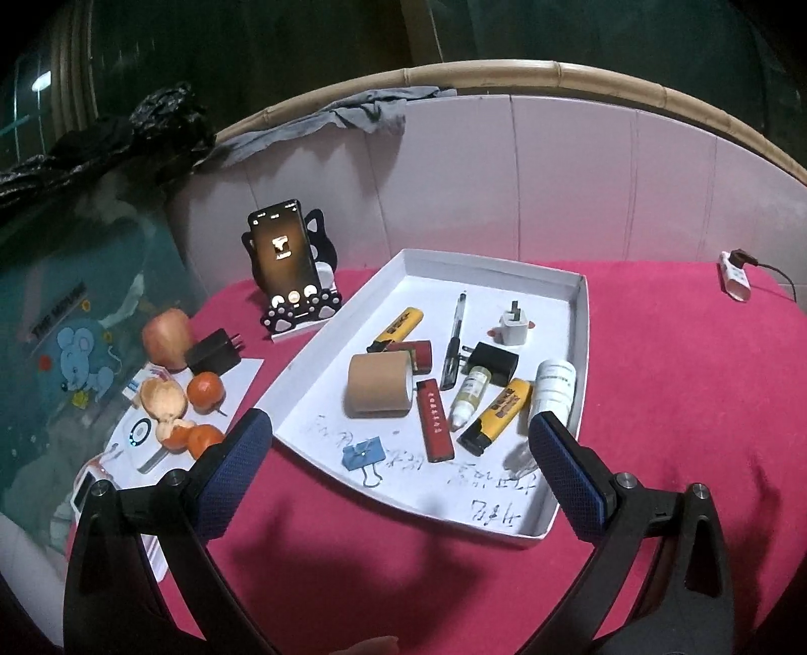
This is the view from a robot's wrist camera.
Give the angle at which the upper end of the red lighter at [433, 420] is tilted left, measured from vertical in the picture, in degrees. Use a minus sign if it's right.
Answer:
11
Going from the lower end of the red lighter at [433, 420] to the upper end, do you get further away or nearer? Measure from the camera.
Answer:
Further away.
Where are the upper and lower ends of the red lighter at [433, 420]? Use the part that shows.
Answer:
[425, 379] and [441, 462]
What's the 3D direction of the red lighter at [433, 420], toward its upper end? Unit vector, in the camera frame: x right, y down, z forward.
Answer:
(-0.11, -0.67, 0.74)
